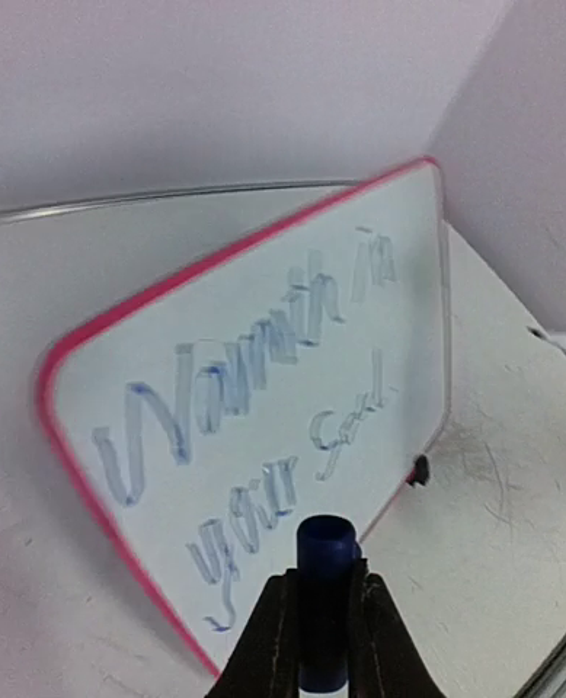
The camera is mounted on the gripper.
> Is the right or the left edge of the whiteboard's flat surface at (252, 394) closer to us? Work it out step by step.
Normal (right, down, forward): x=0.77, y=0.21, z=-0.60
Result: the left edge
